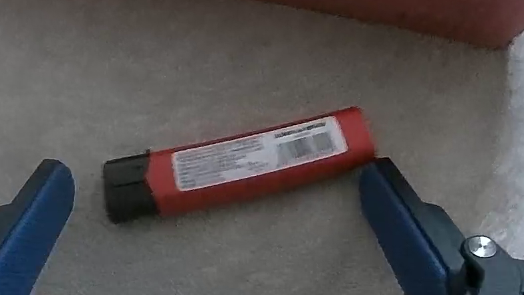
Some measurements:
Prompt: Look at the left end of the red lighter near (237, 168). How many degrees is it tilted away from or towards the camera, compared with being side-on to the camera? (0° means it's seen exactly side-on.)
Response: 2° towards.

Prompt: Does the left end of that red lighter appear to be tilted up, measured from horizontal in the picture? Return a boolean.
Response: False

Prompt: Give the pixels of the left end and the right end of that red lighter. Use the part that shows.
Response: (103, 194) and (370, 133)

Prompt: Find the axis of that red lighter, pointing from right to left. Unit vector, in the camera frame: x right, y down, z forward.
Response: x=-0.97, y=0.23, z=-0.10

